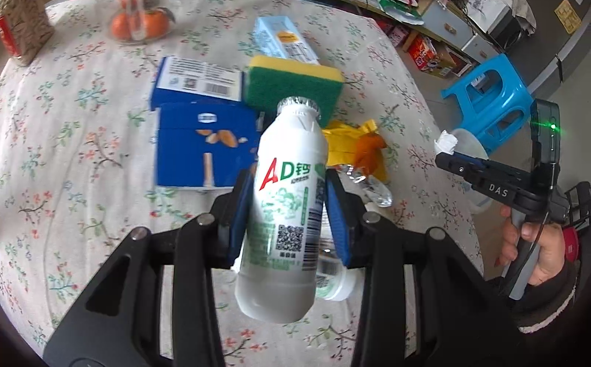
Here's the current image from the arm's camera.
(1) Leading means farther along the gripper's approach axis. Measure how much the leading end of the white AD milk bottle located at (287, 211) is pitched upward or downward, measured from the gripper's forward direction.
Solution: Up by 49°.
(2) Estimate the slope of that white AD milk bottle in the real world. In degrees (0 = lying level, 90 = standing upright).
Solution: 8°.
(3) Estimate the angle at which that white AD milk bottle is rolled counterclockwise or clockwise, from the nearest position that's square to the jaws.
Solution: CW by 9°.
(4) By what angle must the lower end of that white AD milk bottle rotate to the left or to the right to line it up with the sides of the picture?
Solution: Turn it right by 7°.
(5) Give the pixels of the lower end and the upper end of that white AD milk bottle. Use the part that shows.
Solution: (271, 322) and (300, 97)
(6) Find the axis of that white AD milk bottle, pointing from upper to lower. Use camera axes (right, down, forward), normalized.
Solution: (-0.11, 0.98, -0.18)
